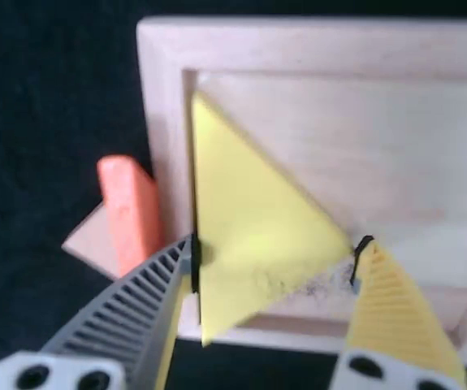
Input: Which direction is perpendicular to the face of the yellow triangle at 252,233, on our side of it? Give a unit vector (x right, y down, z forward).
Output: [-0.04, 0.55, -0.84]
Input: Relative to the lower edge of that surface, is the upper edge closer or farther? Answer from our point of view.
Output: closer
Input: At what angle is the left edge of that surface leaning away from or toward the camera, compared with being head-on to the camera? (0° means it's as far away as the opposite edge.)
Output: 0 deg
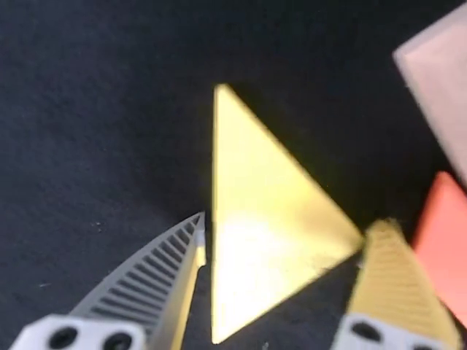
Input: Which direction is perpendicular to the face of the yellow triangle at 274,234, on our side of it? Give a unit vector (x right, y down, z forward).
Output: [-0.04, 0.30, -0.95]
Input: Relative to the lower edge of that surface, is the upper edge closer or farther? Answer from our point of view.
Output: closer
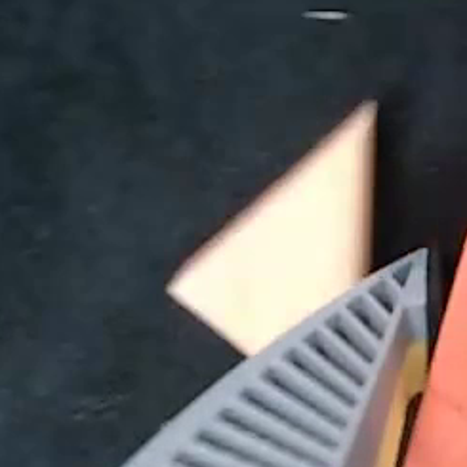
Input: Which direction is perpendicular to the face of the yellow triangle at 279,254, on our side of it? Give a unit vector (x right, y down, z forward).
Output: [-0.19, 0.40, -0.89]
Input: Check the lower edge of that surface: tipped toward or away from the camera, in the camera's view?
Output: away from the camera
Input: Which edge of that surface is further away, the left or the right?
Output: the left edge
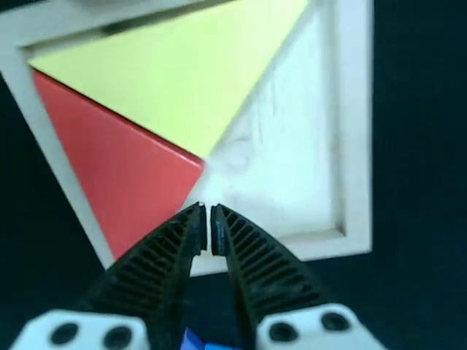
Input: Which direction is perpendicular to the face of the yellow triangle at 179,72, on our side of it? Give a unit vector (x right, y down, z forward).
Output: [0.02, 0.45, -0.89]
